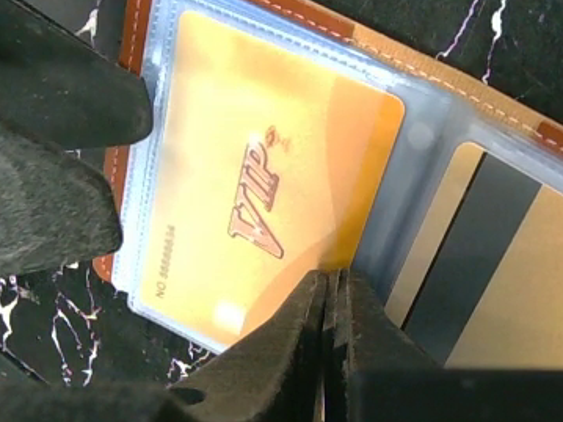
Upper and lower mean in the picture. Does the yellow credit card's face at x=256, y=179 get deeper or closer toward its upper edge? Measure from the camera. closer
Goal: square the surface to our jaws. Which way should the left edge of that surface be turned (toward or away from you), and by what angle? turn it 23° toward me
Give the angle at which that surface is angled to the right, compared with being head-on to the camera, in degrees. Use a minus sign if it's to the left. -32
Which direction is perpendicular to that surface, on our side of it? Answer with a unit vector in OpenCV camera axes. (-0.47, 0.32, -0.82)
